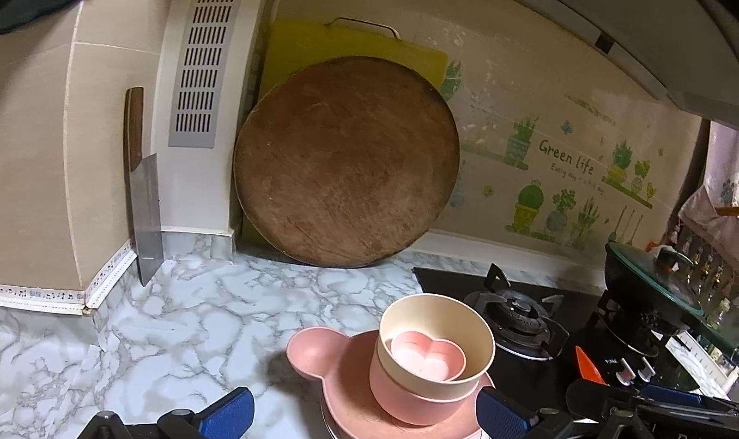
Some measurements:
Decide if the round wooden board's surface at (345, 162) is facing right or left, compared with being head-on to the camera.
right
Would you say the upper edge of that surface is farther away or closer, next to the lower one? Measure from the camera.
closer
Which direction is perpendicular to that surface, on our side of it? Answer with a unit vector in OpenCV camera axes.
(0.26, 0.41, -0.88)
